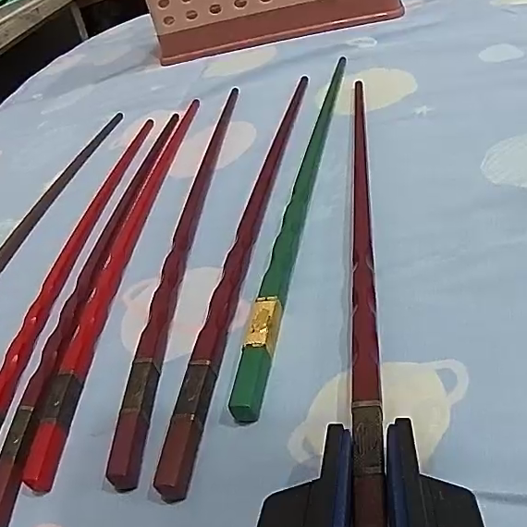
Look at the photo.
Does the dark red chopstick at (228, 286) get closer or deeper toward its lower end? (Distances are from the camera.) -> Closer
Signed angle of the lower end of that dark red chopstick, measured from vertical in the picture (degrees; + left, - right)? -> 18
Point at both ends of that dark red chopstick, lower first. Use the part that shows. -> (165, 499) and (305, 77)
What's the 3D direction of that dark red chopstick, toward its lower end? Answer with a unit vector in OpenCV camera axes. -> (-0.18, 0.64, -0.74)
